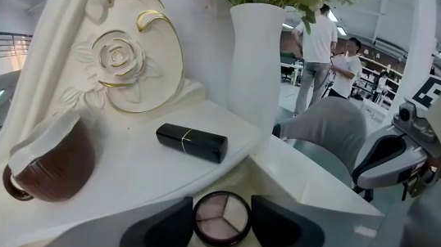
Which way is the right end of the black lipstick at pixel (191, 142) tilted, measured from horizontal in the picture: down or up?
down
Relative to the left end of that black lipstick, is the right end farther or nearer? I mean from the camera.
nearer
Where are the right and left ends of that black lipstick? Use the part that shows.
(226, 153) and (156, 130)
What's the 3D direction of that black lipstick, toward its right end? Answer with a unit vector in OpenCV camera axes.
[0.92, 0.21, -0.34]
